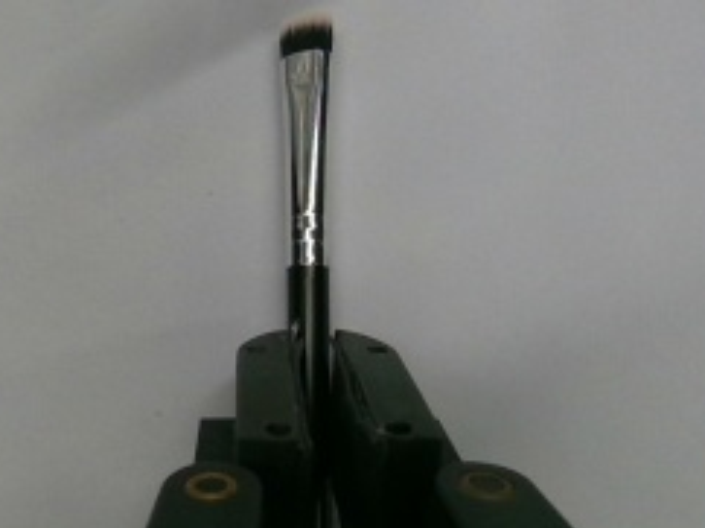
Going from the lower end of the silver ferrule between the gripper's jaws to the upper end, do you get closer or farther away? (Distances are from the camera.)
Farther away
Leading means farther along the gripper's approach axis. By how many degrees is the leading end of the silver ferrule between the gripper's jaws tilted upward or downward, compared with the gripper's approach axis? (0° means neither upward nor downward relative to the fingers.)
Up by 65 deg
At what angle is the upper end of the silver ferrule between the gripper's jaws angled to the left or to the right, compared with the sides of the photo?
0 deg
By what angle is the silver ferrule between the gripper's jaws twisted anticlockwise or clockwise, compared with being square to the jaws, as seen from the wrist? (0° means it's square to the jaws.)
Clockwise by 1 deg
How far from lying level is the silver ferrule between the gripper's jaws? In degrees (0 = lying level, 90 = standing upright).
1 deg
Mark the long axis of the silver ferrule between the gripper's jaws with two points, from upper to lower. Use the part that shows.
(305, 51) and (307, 264)
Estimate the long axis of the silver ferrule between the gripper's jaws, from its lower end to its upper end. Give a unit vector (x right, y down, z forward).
[-0.02, -0.97, 0.26]
